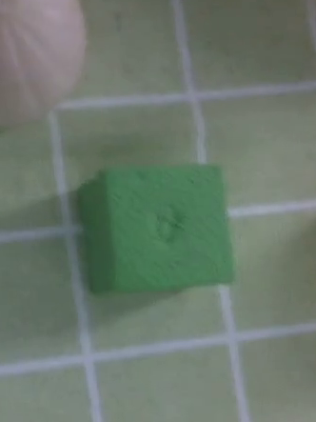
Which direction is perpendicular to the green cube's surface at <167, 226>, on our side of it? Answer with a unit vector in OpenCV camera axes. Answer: x=0.30, y=-0.18, z=-0.94
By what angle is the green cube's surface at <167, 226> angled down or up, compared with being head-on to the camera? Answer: 10 degrees up
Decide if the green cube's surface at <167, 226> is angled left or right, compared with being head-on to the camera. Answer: Right
